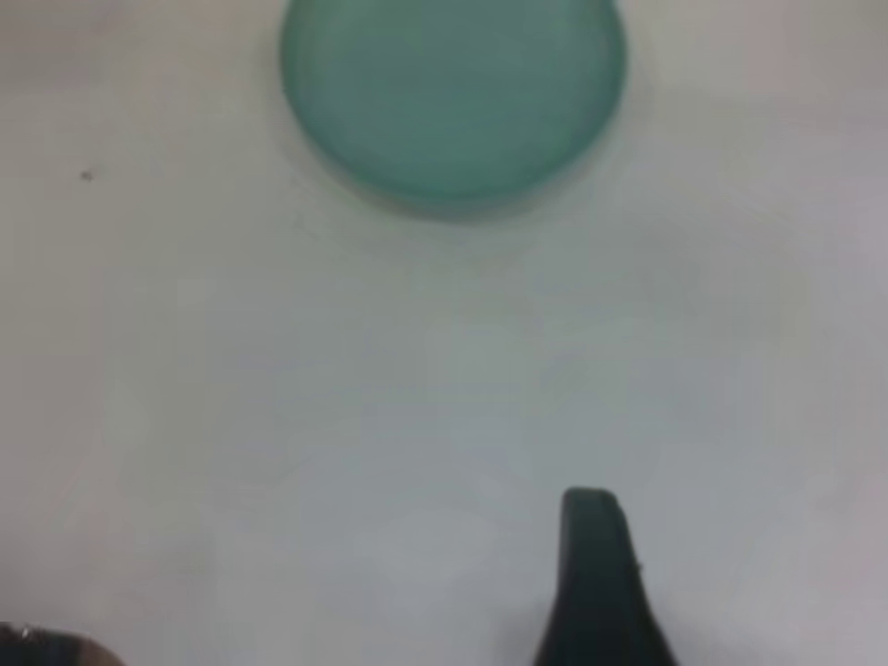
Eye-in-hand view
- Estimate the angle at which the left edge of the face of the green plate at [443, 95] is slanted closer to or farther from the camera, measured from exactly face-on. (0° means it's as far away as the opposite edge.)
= 1° farther
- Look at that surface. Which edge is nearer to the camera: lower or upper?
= lower
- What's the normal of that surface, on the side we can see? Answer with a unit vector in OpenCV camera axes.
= (-0.01, -0.34, -0.94)
